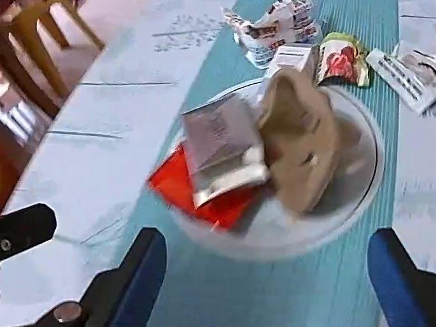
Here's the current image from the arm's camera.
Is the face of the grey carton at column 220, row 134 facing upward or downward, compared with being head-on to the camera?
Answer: upward
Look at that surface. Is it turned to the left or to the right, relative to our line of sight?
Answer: to the left
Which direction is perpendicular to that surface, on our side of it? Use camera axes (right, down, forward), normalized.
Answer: x=-0.32, y=-0.65, z=-0.69
